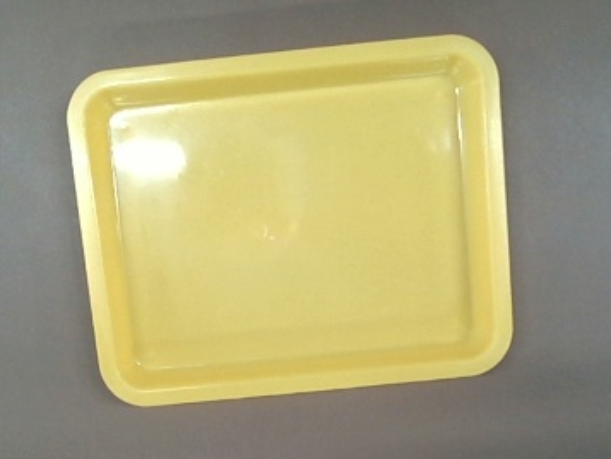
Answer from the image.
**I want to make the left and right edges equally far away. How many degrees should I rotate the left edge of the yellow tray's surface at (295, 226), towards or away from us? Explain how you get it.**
Normal (right, down, forward): (0.04, -0.01, -1.00)
Result: turn it 1° away from us

